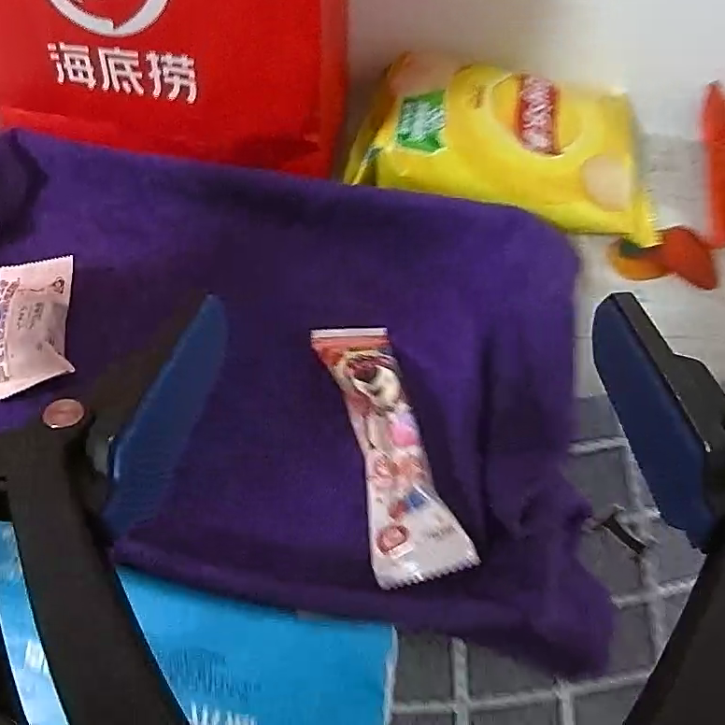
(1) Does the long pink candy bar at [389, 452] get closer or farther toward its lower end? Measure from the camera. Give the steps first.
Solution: Ends: lower [430, 581]; upper [352, 320]
Axis, upper to lower (right, down, forward): (0.21, 0.83, -0.51)
Result: Closer.
